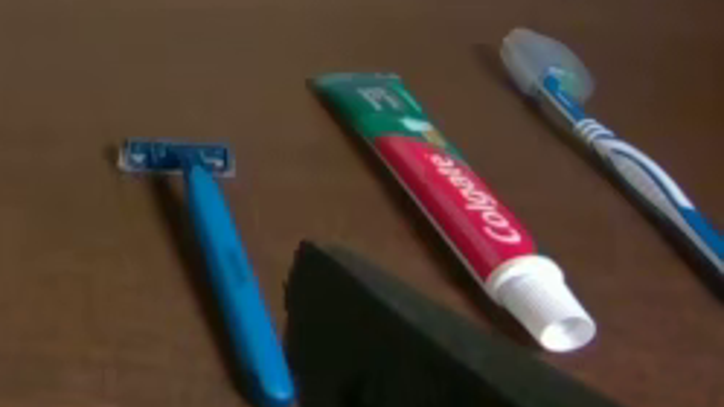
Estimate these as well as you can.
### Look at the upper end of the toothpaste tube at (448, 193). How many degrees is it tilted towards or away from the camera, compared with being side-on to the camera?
Away from the camera by 44 degrees.

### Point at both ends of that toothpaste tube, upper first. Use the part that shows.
(339, 64) and (579, 346)

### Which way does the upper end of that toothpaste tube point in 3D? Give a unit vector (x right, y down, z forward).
x=-0.37, y=-0.62, z=0.70

